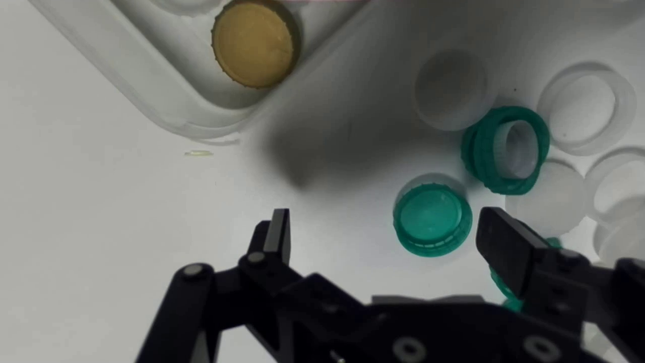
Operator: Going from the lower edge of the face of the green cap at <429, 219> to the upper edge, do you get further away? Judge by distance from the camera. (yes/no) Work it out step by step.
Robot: Normal (right, down, forward): x=-0.03, y=0.31, z=-0.95
Result: No.
